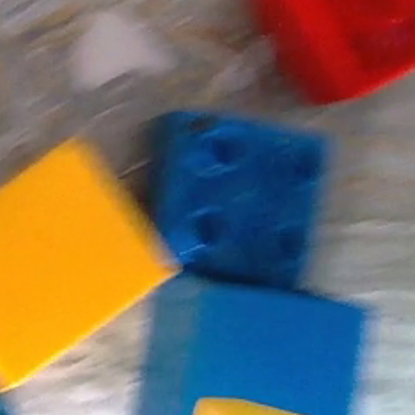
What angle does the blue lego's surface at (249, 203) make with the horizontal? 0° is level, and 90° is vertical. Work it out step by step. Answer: Normal (right, down, forward): x=0.37, y=-0.04, z=-0.93
Up: x=0.35, y=0.04, z=-0.94
Result: 5 degrees
